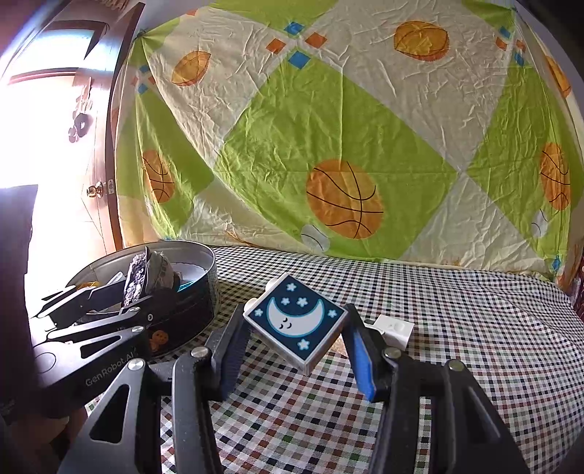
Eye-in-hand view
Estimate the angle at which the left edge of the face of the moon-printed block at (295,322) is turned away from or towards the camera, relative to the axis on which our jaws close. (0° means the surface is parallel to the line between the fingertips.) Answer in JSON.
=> {"direction": "away", "degrees": 2}
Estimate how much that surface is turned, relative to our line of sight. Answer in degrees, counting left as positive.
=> 2
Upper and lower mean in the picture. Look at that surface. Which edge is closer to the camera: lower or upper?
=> lower
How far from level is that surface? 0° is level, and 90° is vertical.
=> 30 degrees
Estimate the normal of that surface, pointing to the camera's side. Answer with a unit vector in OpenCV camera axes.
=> [-0.04, -0.69, -0.72]
